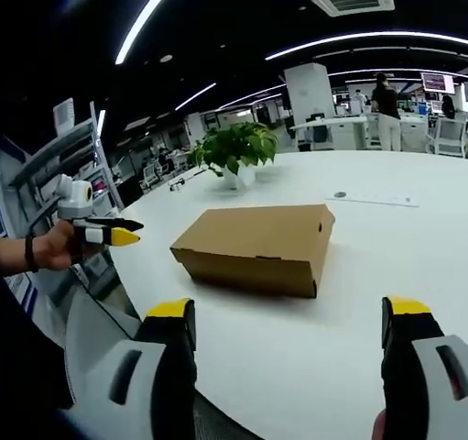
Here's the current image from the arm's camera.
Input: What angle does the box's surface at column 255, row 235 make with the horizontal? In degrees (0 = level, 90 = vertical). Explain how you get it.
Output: Normal (right, down, forward): (-0.33, -0.83, -0.45)
Up: (-0.34, -0.83, -0.44)
Result: 1°.
